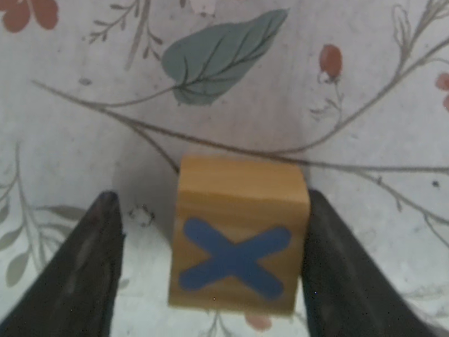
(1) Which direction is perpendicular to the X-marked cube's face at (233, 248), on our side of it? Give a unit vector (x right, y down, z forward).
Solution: x=0.01, y=0.51, z=-0.86
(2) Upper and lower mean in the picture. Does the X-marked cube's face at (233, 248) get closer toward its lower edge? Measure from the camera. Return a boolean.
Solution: false
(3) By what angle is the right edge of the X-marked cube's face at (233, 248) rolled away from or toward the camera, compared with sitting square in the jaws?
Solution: 2° toward
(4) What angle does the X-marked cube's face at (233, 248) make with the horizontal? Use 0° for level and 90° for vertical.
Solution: 2°
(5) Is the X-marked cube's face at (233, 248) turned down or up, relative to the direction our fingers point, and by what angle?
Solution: 19° up
